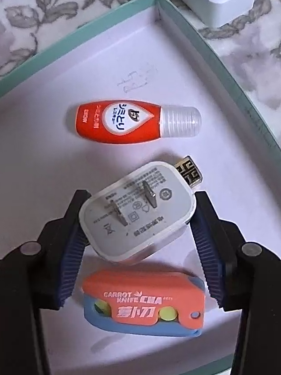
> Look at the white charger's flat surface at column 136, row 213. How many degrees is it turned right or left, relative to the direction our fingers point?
0°
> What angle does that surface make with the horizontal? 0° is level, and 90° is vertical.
13°
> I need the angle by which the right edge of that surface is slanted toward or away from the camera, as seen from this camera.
0°
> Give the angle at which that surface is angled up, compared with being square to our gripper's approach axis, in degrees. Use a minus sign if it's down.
40
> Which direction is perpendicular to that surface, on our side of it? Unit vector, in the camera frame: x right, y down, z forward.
(0.02, -0.20, -0.98)
